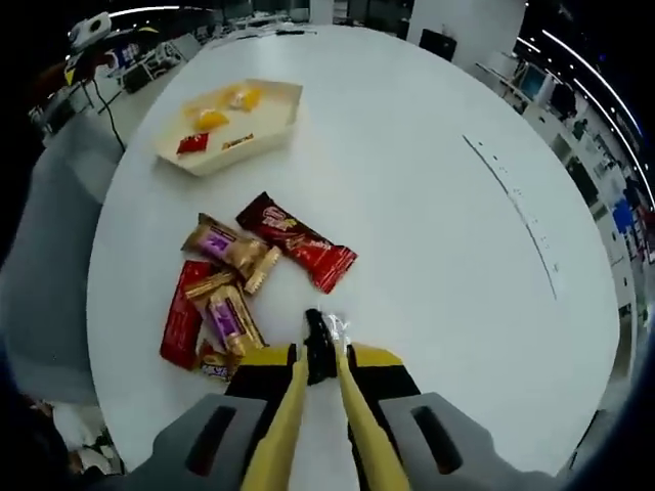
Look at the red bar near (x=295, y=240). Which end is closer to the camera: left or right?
Right.
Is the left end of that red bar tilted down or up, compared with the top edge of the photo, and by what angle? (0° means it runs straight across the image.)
Up by 37°.
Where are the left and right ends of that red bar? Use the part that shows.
(x=246, y=203) and (x=344, y=276)
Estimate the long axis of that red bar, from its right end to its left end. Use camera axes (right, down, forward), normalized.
[-0.79, -0.57, 0.20]
